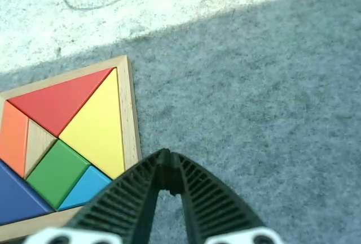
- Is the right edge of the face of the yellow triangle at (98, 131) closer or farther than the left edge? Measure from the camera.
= Closer.
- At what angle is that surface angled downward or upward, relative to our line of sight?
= Up by 23 degrees.
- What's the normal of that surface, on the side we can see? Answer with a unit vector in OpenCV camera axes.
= [-0.23, -0.37, -0.90]
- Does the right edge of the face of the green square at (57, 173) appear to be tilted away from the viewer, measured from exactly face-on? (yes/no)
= No.
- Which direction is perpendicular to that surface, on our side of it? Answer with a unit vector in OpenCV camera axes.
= [-0.24, -0.35, -0.91]
